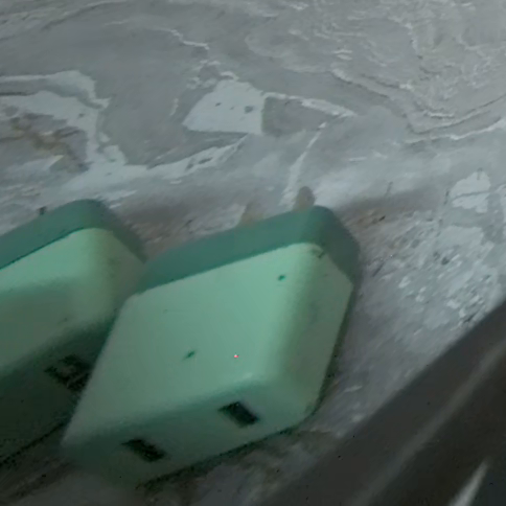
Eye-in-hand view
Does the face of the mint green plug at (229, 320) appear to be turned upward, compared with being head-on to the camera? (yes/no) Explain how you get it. Normal (right, down, forward): x=-0.49, y=-0.53, z=-0.69
Result: Yes.
